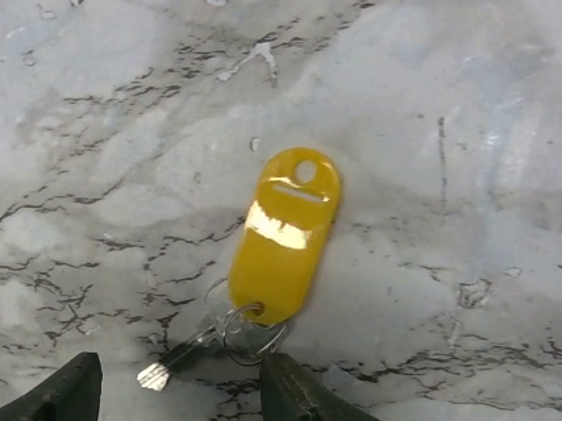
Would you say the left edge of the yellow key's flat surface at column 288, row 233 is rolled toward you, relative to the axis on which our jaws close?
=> no
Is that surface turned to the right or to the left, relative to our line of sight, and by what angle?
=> to the left by 9 degrees
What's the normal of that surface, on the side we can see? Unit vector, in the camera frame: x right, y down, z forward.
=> [-0.18, 0.00, -0.98]
